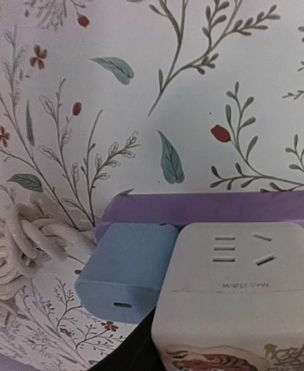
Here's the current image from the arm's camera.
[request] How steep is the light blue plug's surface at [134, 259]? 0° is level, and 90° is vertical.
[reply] 85 degrees
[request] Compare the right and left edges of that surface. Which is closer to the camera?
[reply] right
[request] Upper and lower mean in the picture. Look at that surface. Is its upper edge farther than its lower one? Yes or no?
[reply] yes
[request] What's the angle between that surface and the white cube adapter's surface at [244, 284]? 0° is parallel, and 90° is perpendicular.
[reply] 8 degrees
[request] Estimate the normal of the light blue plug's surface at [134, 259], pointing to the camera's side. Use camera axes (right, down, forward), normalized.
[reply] x=-0.21, y=-0.85, z=-0.49
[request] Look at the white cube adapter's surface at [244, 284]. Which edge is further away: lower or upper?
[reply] upper
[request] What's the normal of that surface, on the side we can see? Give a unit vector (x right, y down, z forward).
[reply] x=-0.14, y=-0.91, z=-0.39
